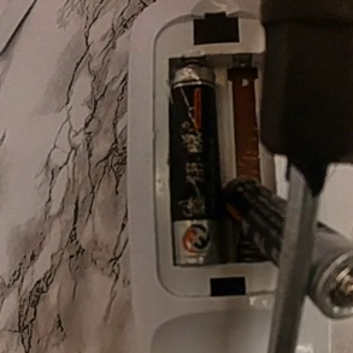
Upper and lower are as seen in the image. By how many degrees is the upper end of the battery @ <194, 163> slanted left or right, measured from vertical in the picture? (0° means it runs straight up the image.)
Left by 3°.

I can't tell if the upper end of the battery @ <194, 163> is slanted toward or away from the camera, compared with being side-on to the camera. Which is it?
Away.

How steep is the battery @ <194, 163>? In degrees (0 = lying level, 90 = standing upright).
9°.

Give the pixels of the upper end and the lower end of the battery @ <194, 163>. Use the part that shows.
<190, 60> and <200, 265>

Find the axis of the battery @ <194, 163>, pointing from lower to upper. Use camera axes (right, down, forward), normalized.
(-0.04, -0.98, 0.18)

